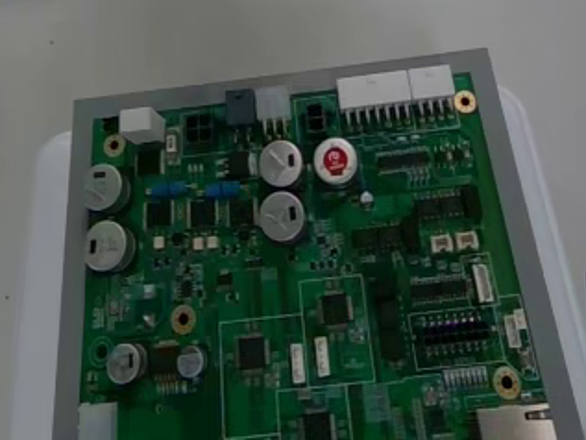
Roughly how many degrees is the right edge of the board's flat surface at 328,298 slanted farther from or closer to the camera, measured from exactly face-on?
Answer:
4° closer
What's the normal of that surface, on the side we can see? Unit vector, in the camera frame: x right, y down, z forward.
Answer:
[-0.11, -0.07, -0.99]
